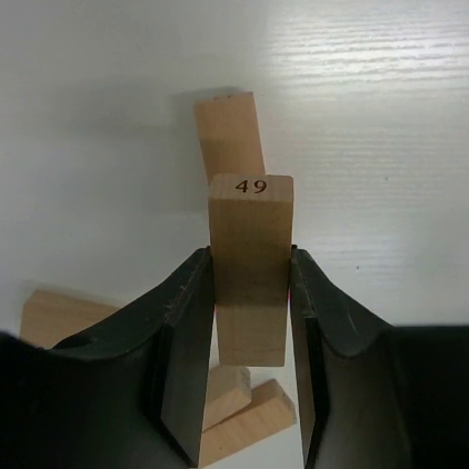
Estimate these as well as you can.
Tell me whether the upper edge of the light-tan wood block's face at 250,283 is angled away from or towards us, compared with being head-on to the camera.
towards
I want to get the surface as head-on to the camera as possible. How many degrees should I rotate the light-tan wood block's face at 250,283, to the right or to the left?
turn it right by 6 degrees
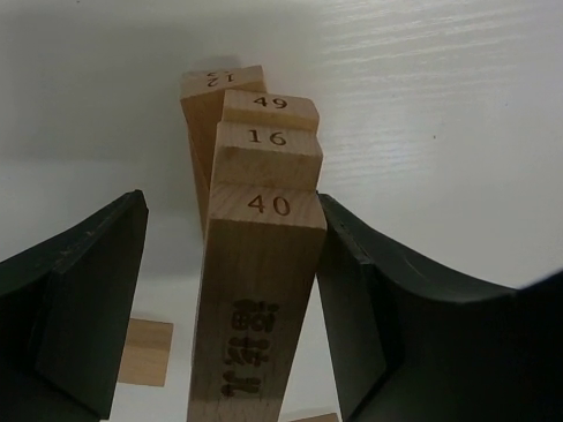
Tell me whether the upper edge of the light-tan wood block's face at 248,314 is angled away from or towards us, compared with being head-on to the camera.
towards
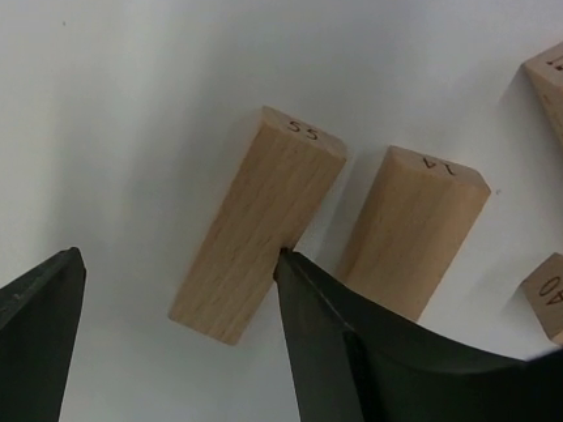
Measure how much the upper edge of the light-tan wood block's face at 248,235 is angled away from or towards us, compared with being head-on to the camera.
towards by 31 degrees
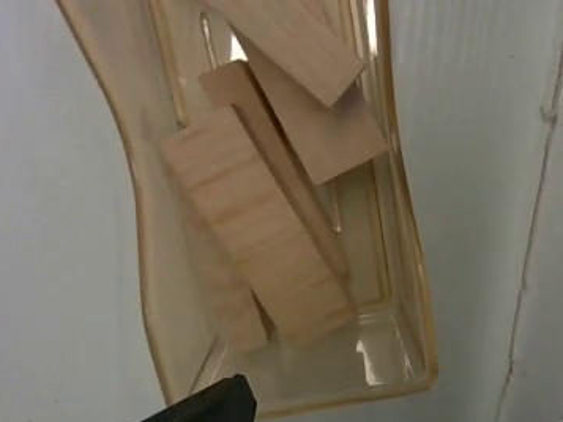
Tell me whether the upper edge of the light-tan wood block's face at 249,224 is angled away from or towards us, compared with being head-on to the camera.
towards
